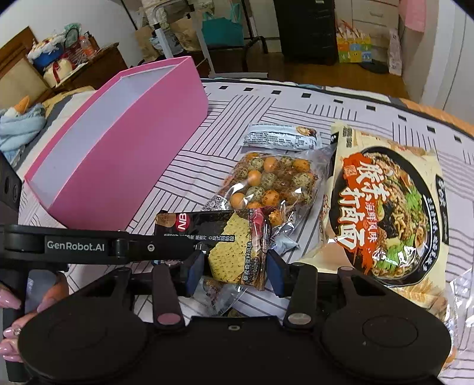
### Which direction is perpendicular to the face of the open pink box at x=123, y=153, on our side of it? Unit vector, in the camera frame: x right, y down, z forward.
[0.87, 0.25, -0.41]

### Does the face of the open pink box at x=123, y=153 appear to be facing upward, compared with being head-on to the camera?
no

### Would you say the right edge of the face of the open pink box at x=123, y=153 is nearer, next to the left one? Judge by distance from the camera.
no

